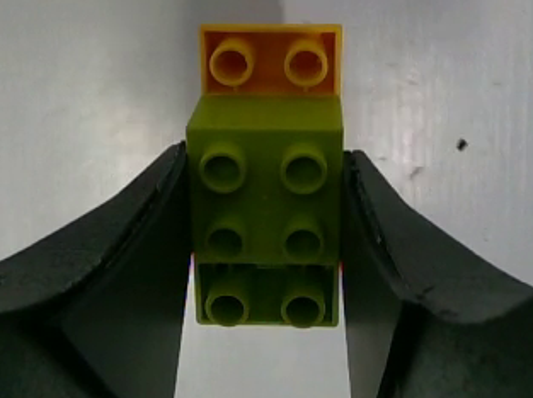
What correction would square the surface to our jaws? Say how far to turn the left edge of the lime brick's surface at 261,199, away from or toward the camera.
0 degrees
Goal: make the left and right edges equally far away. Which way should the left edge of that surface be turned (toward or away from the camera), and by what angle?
Turn it 3 degrees toward the camera
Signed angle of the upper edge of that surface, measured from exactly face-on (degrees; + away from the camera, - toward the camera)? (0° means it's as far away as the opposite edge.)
-24
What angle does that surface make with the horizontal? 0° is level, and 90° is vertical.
6 degrees
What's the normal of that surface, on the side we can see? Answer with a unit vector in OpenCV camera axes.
[-0.04, 0.41, -0.91]
